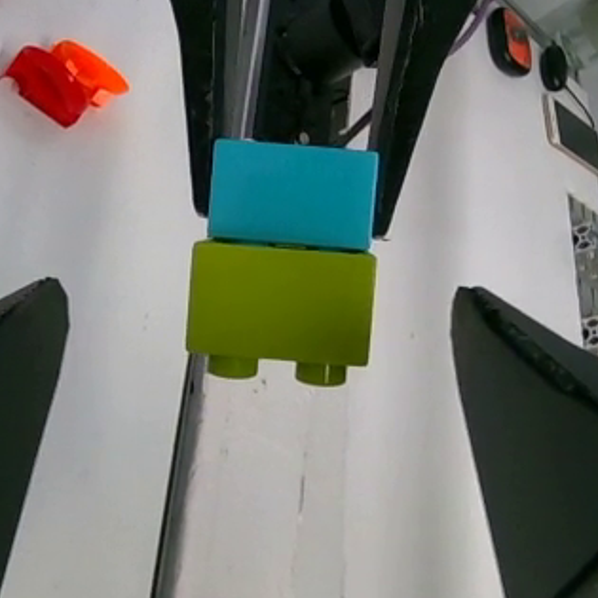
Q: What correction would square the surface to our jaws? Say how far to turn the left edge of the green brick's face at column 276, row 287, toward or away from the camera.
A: turn it toward the camera by 2°
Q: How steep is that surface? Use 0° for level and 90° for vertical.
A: 45°
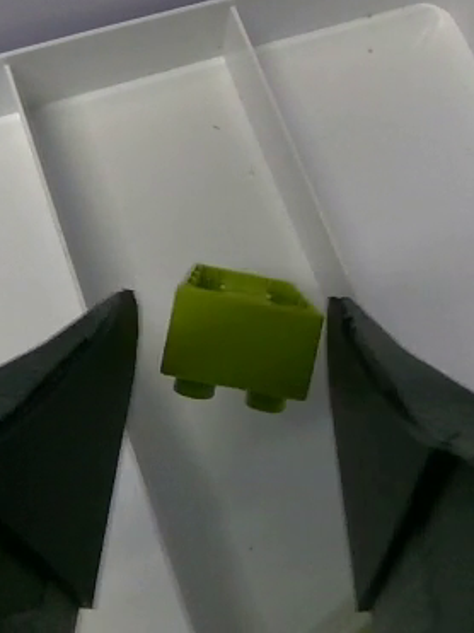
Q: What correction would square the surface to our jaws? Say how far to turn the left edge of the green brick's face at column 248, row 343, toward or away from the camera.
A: turn it away from the camera by 3°
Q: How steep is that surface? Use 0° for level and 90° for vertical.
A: 25°
